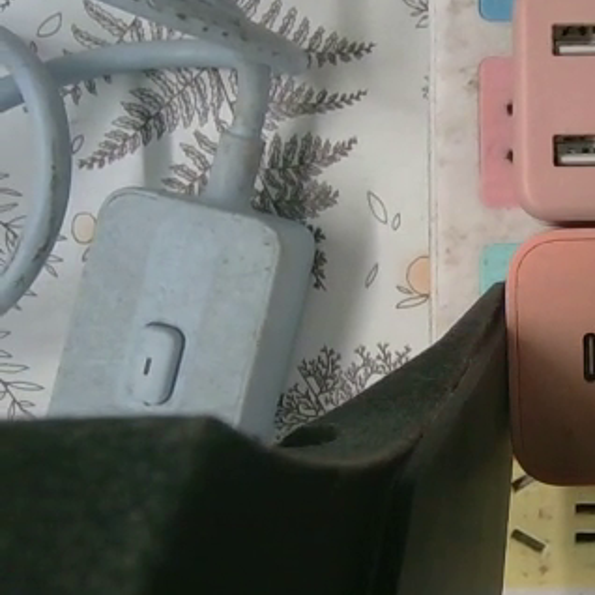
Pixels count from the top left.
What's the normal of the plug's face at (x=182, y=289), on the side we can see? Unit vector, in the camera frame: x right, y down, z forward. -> x=-0.36, y=0.11, z=-0.93
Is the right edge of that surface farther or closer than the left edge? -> closer
